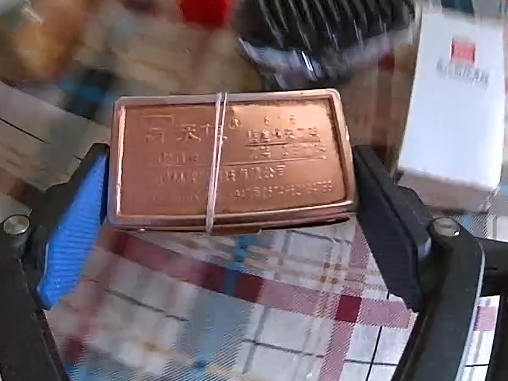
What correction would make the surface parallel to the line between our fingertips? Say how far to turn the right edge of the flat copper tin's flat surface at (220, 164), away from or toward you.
turn it away from me by 1 degree
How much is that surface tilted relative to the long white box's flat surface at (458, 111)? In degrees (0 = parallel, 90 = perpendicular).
5 degrees
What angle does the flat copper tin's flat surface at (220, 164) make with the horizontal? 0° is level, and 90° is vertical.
3 degrees
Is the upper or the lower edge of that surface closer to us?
lower
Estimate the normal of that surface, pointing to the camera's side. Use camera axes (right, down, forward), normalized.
(0.05, -0.29, -0.96)
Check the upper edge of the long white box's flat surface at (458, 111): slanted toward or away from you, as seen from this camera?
away
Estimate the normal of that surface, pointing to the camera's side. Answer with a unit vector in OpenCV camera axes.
(-0.04, -0.27, -0.96)
